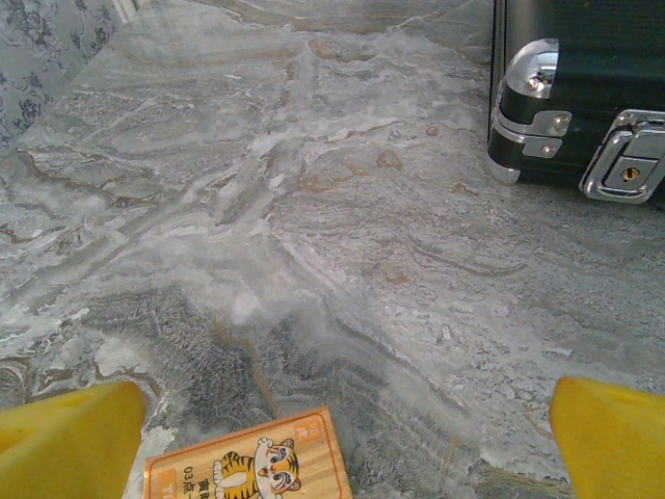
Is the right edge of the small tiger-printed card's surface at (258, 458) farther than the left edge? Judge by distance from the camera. No
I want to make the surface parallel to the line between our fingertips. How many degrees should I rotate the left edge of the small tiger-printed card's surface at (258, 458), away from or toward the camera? Turn it 3° toward the camera
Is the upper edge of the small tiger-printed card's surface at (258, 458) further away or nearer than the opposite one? Further away
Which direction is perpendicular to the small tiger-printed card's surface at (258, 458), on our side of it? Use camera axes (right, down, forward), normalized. [-0.07, -0.57, -0.82]
